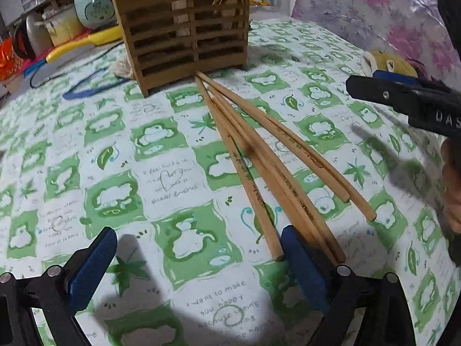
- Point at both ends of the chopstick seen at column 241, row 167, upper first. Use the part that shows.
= column 195, row 76 and column 280, row 260
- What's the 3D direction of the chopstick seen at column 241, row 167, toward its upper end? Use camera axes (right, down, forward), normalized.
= x=-0.33, y=-0.78, z=0.53
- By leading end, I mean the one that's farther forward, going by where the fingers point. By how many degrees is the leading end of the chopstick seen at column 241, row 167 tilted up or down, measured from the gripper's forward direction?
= 38 degrees up
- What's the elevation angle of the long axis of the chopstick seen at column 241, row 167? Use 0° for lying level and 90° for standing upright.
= 0 degrees
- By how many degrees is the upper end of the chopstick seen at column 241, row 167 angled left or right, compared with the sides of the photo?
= 25 degrees left
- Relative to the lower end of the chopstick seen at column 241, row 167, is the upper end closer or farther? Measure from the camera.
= farther
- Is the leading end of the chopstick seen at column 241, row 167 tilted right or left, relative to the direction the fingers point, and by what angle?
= 17 degrees left
